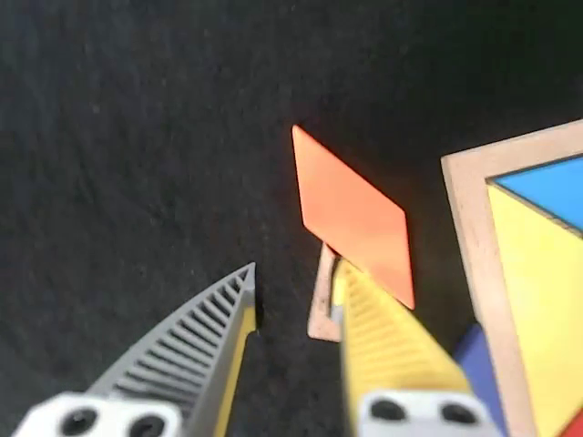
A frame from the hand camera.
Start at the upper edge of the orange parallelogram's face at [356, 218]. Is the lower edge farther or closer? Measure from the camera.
farther
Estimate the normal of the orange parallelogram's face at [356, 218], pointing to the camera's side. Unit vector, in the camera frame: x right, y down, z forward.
x=-0.05, y=0.14, z=-0.99
